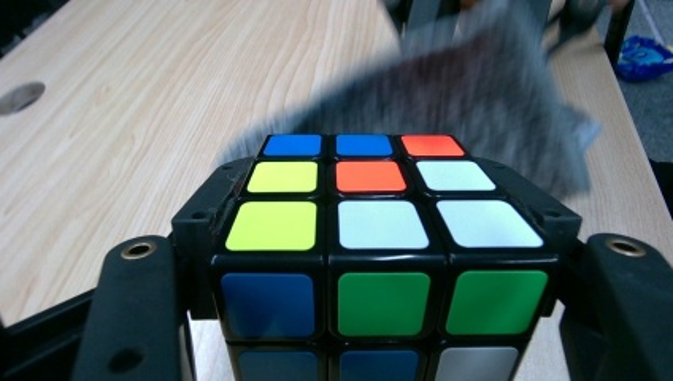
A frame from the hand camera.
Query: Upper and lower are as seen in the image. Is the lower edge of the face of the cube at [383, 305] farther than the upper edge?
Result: yes
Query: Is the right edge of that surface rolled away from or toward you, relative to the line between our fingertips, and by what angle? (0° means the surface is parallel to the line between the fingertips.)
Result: 0°
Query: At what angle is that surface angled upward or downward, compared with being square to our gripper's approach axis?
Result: downward by 7°
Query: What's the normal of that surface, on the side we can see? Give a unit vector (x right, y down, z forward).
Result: (0.00, 0.41, -0.91)
